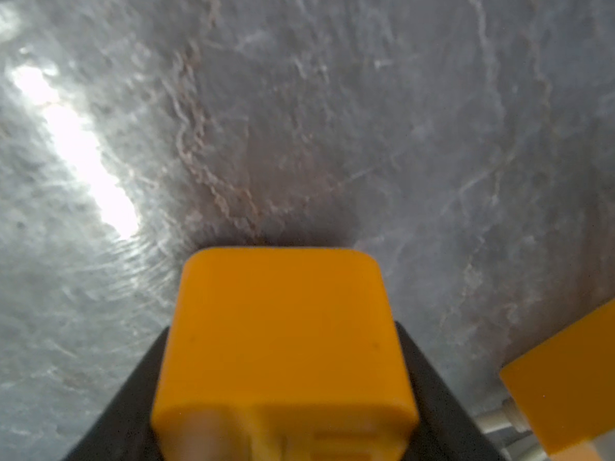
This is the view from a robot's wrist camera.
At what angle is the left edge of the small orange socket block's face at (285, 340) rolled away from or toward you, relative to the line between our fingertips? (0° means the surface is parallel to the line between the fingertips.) 3 degrees toward me
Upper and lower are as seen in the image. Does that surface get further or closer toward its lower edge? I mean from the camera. closer
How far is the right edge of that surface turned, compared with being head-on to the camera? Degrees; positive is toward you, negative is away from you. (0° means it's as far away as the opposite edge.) -5
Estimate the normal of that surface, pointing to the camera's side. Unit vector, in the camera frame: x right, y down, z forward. x=0.12, y=-0.60, z=-0.79
